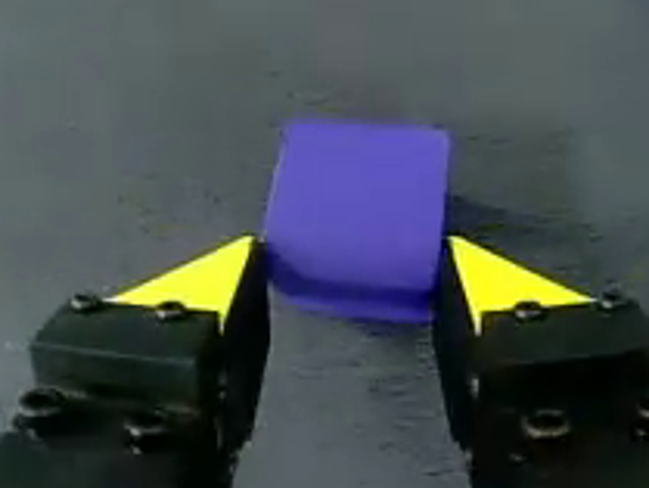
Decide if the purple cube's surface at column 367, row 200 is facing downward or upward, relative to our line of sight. upward
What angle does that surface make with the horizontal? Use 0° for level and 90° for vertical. 2 degrees
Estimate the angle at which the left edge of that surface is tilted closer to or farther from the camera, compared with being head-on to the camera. farther from the camera by 3 degrees
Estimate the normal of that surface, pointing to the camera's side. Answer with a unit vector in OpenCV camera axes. (-0.10, -0.30, -0.95)
